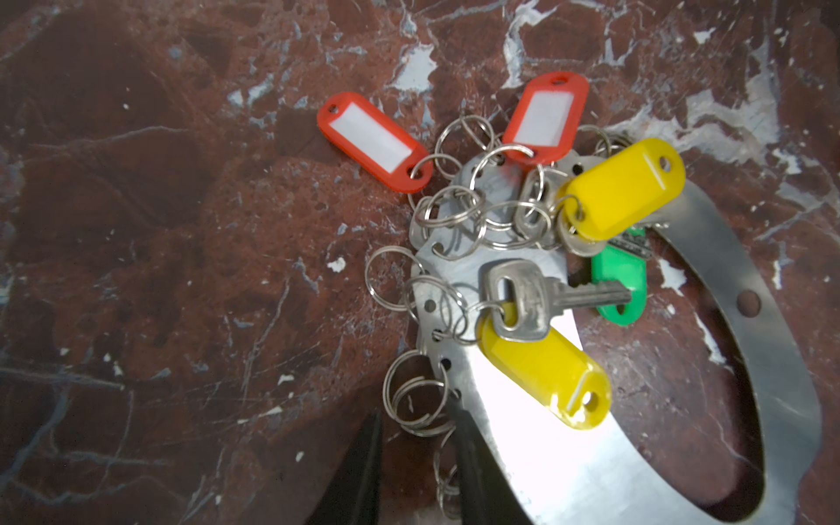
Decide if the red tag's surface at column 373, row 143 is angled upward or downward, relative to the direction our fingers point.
Up
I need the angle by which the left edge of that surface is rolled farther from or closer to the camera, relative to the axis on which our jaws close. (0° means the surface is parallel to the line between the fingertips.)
Closer by 1°
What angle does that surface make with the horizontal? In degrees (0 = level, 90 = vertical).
0°
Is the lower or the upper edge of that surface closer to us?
Lower
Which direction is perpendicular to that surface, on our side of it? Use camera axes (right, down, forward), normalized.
[0.02, -0.09, -1.00]
